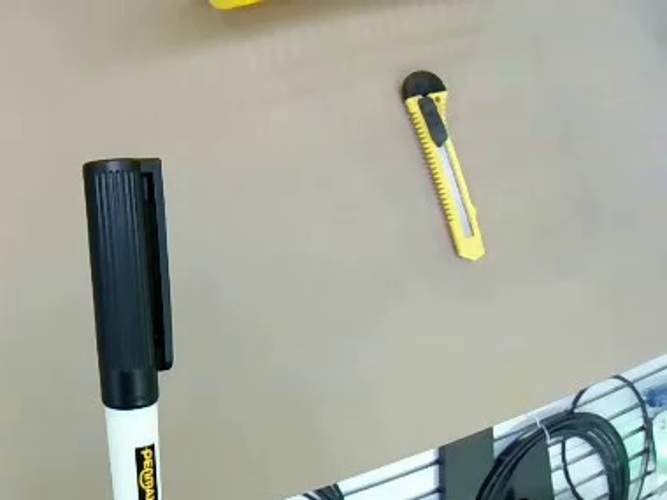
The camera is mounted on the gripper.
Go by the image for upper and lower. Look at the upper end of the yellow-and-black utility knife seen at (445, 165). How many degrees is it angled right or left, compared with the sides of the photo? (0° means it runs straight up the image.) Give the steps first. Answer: Ends: upper (412, 72); lower (472, 259)
Result: Left by 18 degrees
